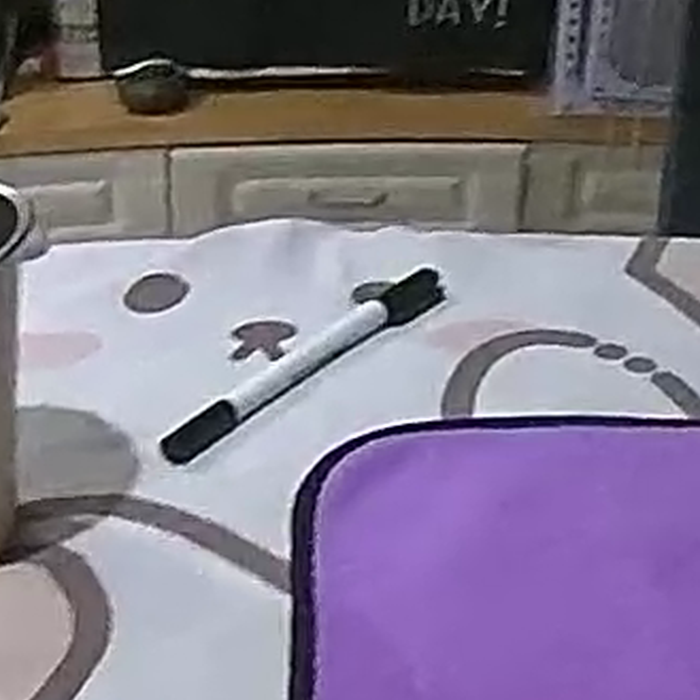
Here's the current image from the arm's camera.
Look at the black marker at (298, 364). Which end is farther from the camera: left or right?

the right end

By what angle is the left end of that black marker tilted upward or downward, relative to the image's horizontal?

34° downward

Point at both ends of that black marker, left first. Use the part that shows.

(162, 458) and (437, 274)

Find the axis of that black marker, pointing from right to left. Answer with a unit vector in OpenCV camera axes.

x=-0.61, y=0.41, z=-0.68

